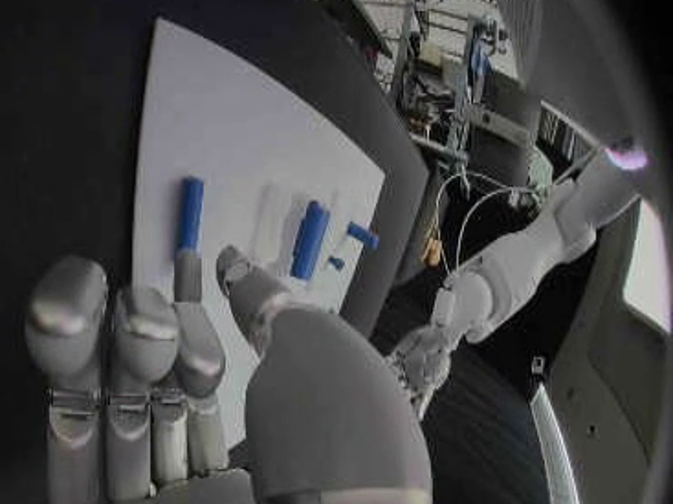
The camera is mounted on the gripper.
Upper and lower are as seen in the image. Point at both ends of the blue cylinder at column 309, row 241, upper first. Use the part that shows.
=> column 319, row 202 and column 299, row 278
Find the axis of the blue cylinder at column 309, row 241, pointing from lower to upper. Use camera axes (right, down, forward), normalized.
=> x=0.35, y=-0.92, z=-0.19
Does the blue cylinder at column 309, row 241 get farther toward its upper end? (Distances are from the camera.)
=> No
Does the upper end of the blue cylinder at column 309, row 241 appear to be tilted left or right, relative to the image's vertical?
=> Right
